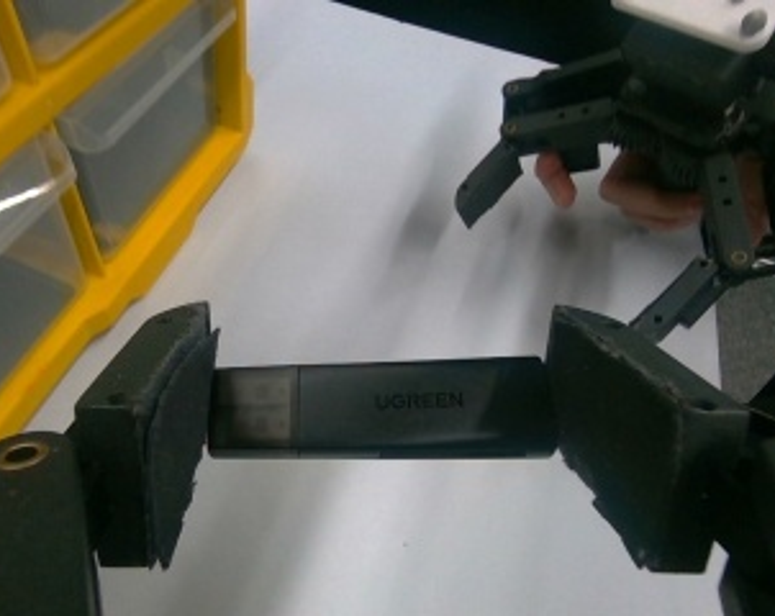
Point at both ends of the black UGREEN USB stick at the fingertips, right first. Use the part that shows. (554,411) and (210,414)
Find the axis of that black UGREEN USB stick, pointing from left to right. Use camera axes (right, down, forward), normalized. [1.00, -0.01, 0.08]
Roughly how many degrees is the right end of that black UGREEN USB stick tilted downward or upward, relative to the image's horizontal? 1 degree upward.
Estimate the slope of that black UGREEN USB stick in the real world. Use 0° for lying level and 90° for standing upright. 7 degrees.
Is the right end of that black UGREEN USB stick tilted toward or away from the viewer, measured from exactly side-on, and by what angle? 4 degrees away from the viewer.
